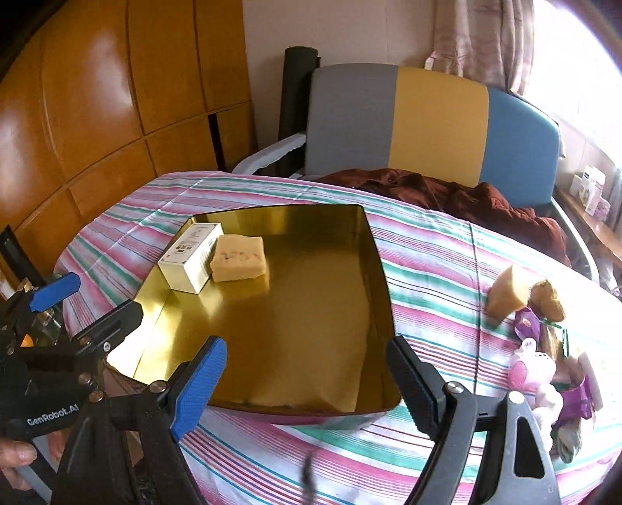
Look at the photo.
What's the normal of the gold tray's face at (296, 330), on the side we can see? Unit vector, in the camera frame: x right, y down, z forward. [-0.04, -0.76, -0.65]
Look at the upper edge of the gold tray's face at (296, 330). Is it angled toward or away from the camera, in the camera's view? Away
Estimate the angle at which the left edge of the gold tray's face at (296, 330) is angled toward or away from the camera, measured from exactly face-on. 6° away
